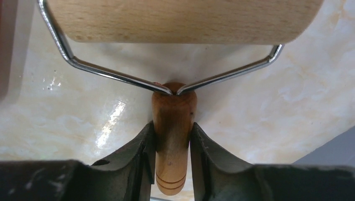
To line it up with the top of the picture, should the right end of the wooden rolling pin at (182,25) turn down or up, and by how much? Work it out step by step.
Ends: right (315,26); left (53,25)
Result: 0 deg
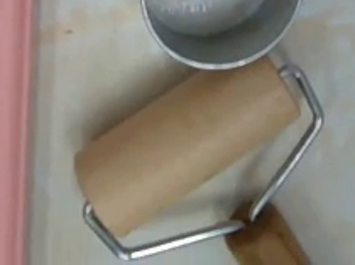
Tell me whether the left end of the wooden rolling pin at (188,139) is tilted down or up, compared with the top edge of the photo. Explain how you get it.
Ends: left (88,202); right (283,79)
Result: Down
